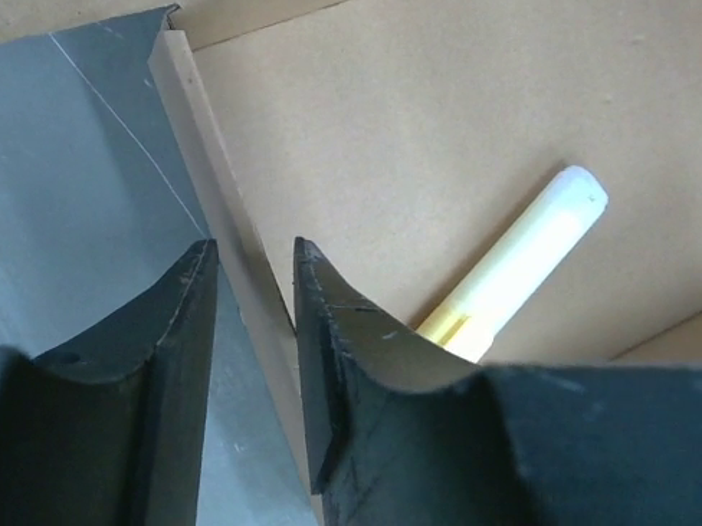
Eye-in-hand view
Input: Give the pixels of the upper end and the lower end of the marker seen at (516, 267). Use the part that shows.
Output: (595, 176) and (441, 351)
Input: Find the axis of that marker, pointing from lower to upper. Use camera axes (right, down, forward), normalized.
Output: (0.66, -0.75, -0.01)
